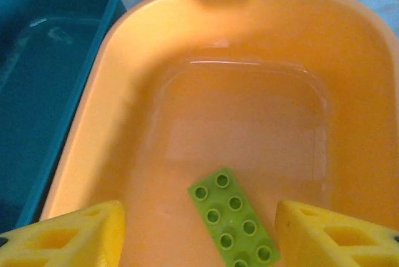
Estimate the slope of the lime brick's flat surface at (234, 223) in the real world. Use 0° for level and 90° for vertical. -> 1 deg
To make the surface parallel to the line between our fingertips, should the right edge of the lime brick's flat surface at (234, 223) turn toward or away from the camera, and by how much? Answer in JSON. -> {"turn": "away", "degrees": 10}
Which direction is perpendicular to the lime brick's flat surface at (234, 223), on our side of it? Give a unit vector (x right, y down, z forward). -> x=-0.18, y=-0.27, z=-0.95
